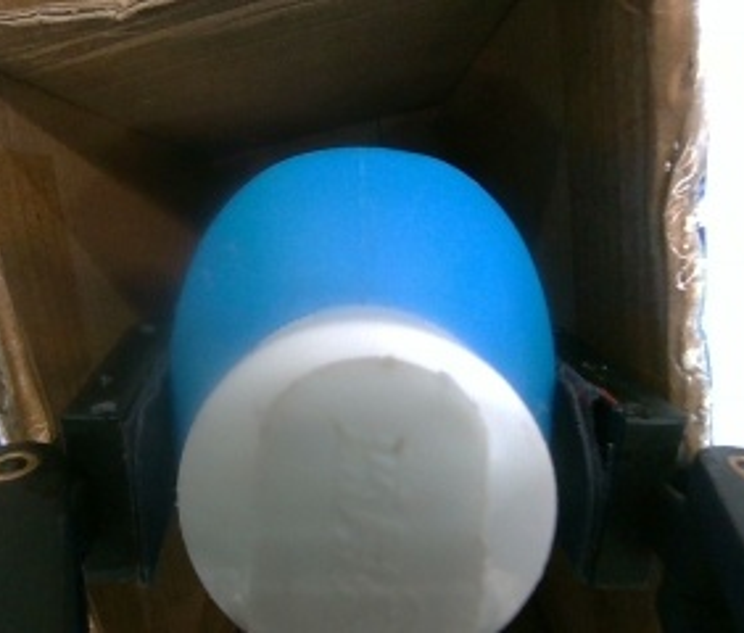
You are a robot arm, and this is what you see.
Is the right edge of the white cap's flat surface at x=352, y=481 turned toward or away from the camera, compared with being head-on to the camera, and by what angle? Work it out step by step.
Normal (right, down, forward): x=0.05, y=0.10, z=-0.99
Result: Away by 1 degree.
